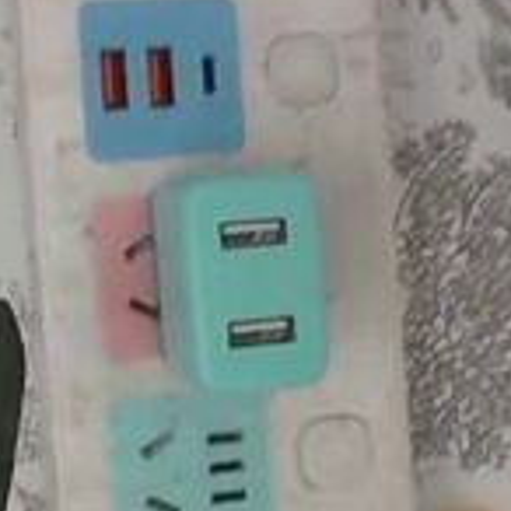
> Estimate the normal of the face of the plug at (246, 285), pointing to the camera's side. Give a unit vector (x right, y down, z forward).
[0.21, 0.03, -0.98]
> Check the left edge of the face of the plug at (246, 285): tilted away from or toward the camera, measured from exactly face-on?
Toward the camera.
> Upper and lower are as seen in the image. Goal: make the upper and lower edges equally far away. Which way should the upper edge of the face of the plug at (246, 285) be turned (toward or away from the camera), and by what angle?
Turn it away from the camera by 3°.
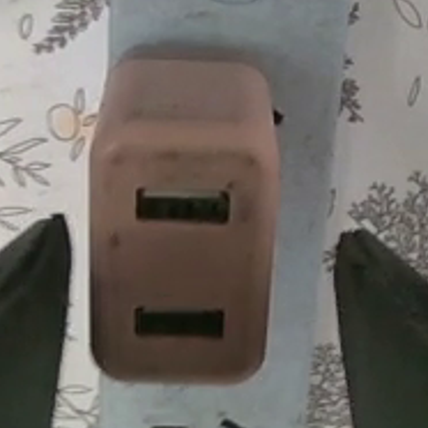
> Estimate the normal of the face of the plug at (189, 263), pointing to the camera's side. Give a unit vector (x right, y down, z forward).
[0.05, 0.32, -0.95]
